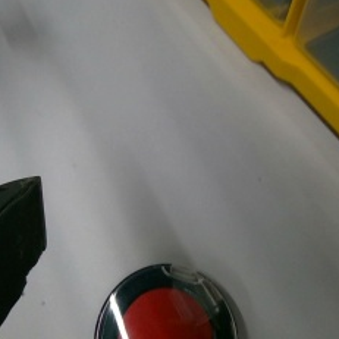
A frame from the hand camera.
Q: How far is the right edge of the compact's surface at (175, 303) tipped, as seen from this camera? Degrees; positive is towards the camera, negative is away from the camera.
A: 0
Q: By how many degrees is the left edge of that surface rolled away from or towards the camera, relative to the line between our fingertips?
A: 2° away from the camera
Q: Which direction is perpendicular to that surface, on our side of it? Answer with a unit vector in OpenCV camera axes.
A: (-0.02, -0.42, -0.91)
